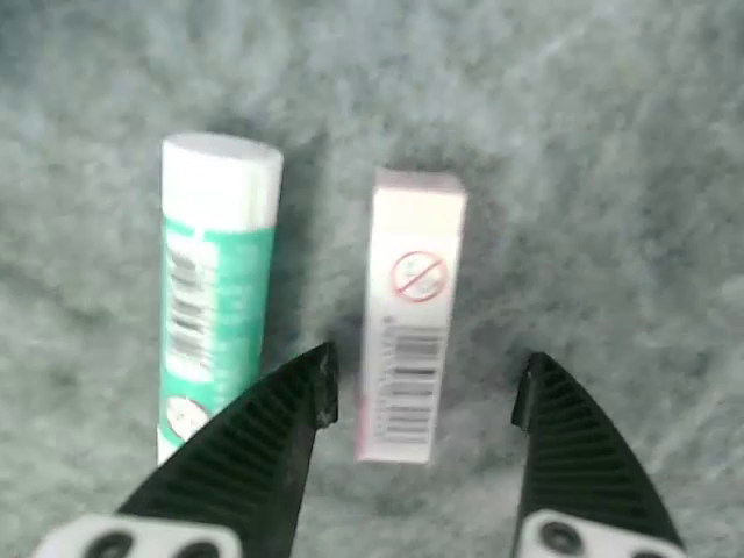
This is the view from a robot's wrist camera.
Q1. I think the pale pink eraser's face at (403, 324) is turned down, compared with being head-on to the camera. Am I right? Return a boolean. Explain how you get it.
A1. Normal (right, down, forward): (0.01, 0.40, -0.92)
Result: True

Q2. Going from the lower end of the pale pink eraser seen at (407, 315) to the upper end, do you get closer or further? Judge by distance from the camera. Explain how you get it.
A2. Ends: upper (421, 171); lower (394, 464)
Axis, lower to upper (right, down, forward): (0.05, -0.92, -0.40)
Result: Closer.

